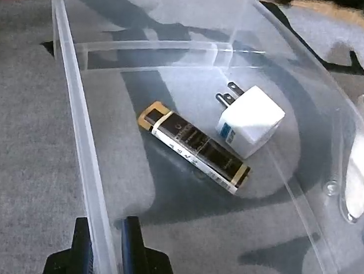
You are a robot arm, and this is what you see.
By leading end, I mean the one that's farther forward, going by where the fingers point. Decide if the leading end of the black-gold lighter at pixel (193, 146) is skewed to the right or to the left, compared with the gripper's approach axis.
left
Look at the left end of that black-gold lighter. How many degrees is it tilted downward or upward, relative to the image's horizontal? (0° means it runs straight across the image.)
35 degrees up
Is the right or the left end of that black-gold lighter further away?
left
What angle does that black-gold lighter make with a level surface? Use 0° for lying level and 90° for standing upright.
0 degrees
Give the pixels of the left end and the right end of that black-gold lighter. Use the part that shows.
(142, 110) and (243, 182)
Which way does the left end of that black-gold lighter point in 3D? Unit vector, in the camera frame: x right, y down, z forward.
x=-0.81, y=-0.56, z=0.20
